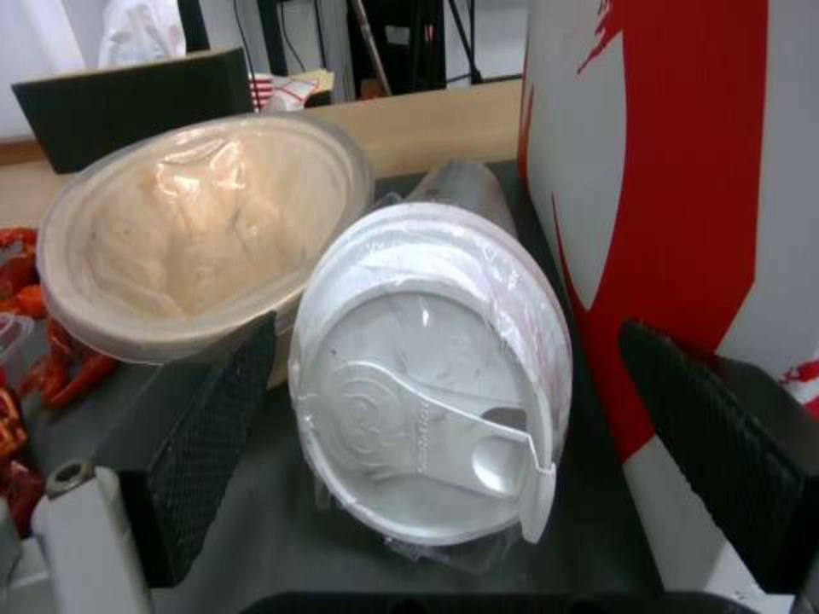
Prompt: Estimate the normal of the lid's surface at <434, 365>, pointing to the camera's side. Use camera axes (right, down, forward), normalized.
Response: [-0.15, 0.38, -0.91]

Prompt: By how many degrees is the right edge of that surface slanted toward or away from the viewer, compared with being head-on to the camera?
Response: toward the viewer by 6 degrees

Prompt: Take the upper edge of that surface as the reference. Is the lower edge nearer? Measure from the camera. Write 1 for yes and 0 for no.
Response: 0

